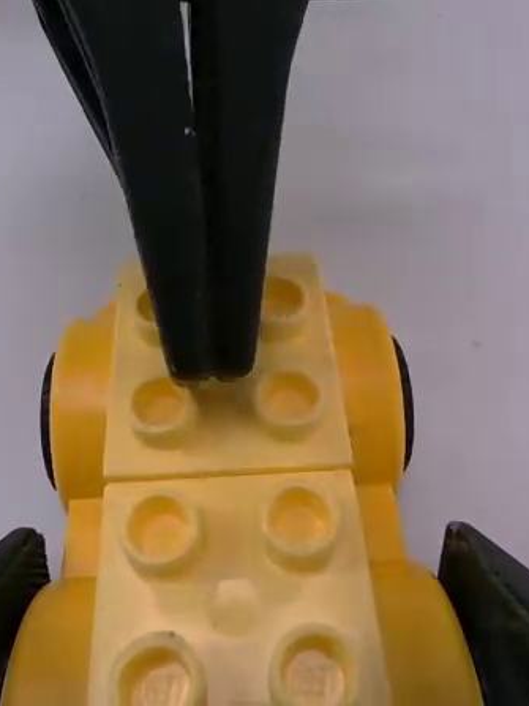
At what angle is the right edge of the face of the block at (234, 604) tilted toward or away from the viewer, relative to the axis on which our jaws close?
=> Toward by 2°
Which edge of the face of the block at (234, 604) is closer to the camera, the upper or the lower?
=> Lower
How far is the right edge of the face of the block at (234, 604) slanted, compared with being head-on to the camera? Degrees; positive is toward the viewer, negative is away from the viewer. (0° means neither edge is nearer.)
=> 3
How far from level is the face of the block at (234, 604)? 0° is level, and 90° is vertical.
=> 3°
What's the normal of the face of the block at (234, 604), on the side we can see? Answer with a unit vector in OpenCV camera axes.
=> x=-0.02, y=-0.55, z=-0.84
